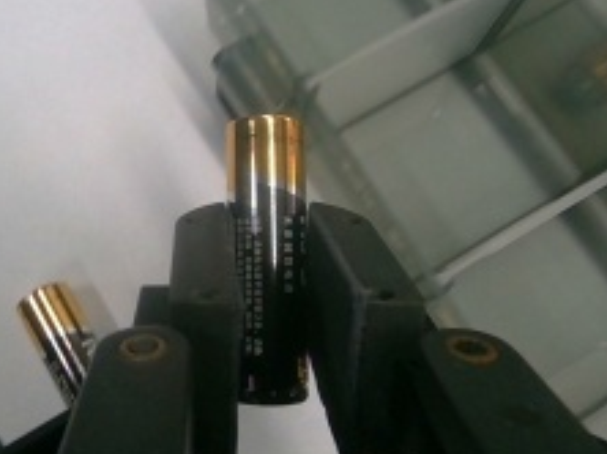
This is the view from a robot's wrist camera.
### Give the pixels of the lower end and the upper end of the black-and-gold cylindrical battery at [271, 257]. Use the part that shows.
[273, 403] and [269, 115]

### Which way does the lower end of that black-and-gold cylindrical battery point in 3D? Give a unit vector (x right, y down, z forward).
(0.02, 1.00, -0.08)

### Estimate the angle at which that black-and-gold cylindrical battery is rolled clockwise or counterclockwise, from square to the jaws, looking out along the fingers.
Counterclockwise by 1 degree

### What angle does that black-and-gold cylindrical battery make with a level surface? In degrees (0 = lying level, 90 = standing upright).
8 degrees

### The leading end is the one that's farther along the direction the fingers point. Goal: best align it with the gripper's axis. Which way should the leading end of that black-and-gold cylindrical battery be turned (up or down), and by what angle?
Turn it down by 68 degrees

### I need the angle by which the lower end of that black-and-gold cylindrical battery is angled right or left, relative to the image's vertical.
Right by 1 degree

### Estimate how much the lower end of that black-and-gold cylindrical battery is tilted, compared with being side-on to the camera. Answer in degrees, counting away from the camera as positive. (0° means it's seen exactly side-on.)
-2

